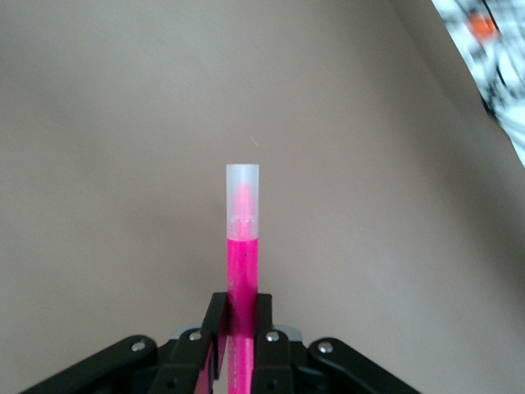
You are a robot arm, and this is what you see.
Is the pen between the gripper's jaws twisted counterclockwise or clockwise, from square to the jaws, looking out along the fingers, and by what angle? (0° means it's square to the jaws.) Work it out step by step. Ends: upper column 242, row 164; lower column 242, row 393
Axis, lower to upper (right, down, forward): (0.00, -1.00, 0.01)
Fingers: (0.00, -0.11, 0.99)
Result: 1° clockwise.
